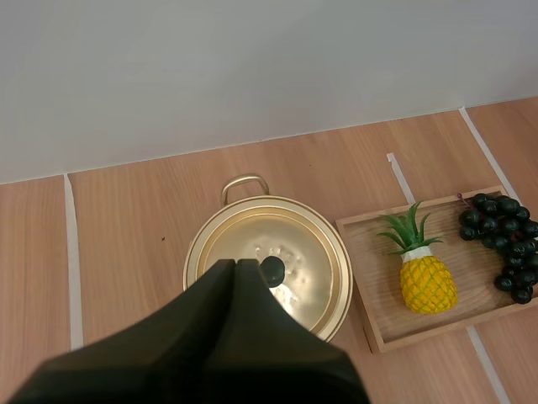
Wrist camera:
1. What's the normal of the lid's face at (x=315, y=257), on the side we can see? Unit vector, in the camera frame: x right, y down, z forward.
[0.10, -0.41, -0.91]
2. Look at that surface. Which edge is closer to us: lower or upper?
The lower edge
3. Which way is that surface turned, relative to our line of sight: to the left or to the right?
To the right
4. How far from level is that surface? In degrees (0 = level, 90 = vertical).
1°
